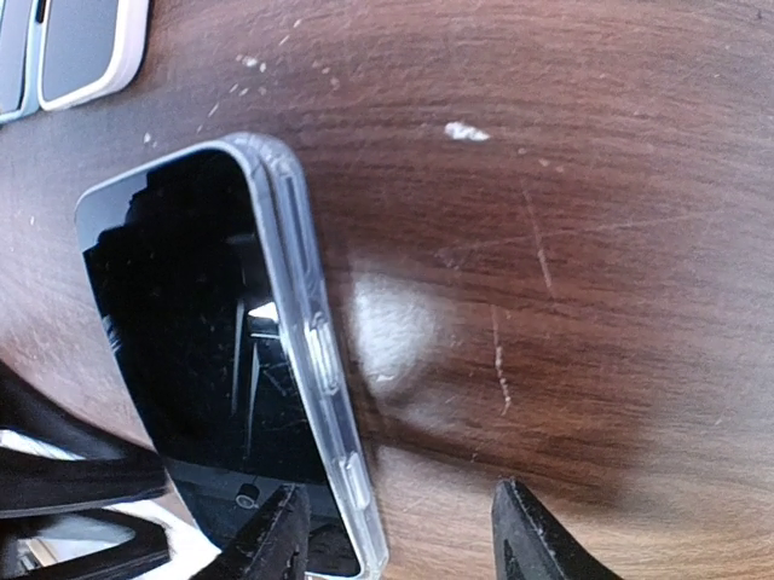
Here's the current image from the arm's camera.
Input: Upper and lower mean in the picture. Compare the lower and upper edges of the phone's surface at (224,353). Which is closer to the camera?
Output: Upper.
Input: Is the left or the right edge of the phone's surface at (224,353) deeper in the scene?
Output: Left.
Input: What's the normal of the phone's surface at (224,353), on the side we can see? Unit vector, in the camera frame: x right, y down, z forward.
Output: [-0.22, 0.30, -0.93]
